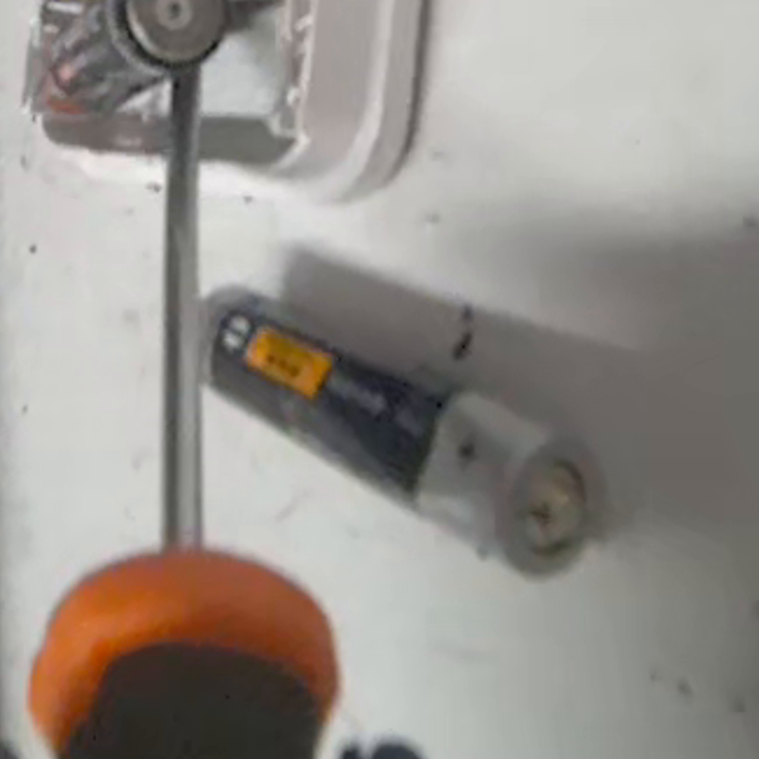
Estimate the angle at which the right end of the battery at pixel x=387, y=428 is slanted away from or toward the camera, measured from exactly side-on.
46° toward the camera
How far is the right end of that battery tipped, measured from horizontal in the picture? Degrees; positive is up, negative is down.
-27
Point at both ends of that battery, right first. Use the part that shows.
x=589, y=531 and x=196, y=331
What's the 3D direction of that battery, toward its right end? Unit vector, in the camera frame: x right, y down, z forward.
[0.64, 0.27, -0.72]
